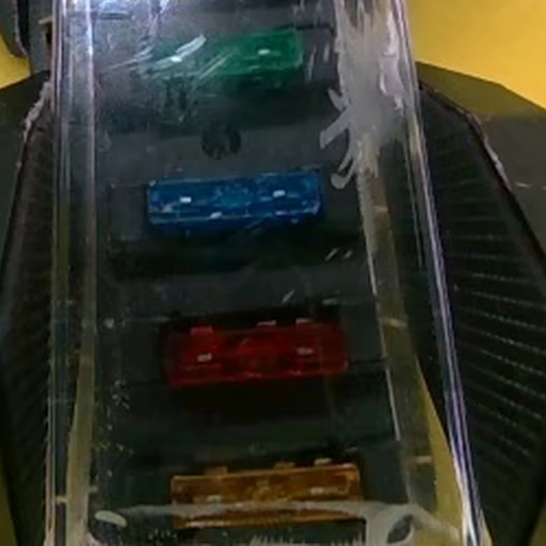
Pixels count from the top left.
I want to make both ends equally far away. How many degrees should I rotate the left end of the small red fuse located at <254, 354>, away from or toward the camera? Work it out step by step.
Ends: left <166, 363>; right <344, 344>
Axis, right to left (right, down, forward): (-0.98, 0.11, -0.16)
Result: turn it 7 degrees away from the camera
